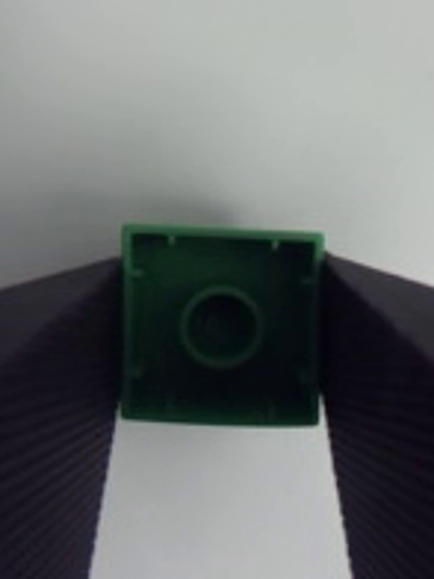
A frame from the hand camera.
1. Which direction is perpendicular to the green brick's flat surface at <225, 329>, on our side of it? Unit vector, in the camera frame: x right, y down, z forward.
(-0.01, 0.14, -0.99)
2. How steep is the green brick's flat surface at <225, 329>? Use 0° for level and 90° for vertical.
5 degrees
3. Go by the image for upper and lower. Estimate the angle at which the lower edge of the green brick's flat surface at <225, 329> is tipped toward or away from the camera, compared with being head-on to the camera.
11 degrees away from the camera
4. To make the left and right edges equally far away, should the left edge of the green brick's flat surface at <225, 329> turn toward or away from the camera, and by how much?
0 degrees
